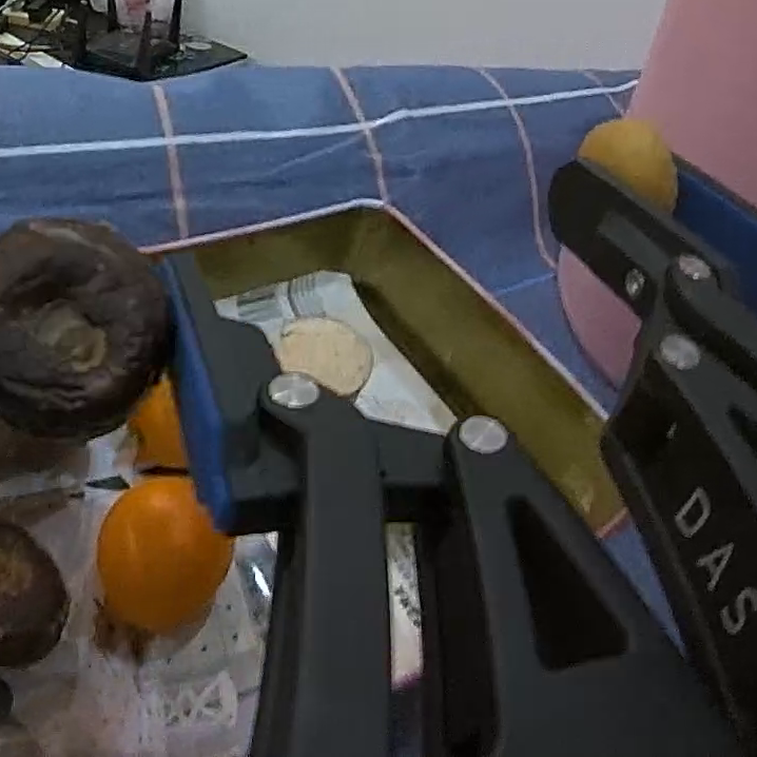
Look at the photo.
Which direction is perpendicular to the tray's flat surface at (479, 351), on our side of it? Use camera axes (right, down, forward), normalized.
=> (-0.81, 0.38, -0.45)
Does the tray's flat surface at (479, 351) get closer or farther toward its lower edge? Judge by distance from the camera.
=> Farther.
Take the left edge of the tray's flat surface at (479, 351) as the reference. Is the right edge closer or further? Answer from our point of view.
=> Closer.
